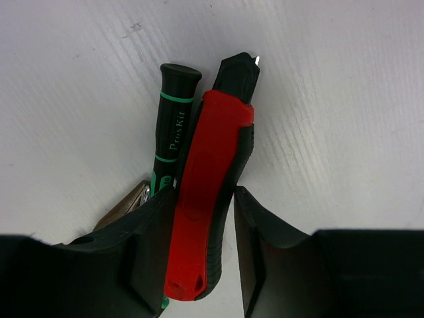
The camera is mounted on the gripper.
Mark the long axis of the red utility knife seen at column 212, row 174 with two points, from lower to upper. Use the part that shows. column 183, row 300 and column 241, row 52
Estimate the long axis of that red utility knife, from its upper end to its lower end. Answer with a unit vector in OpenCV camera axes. x=-0.21, y=0.93, z=0.29
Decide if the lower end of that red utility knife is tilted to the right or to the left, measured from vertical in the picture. To the left
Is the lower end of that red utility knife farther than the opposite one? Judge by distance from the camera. Yes
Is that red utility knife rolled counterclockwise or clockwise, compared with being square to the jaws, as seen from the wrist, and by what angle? Clockwise by 15 deg
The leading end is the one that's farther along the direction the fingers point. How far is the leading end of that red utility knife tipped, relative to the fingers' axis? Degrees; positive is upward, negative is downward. 57
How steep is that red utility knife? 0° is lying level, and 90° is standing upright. 7 deg
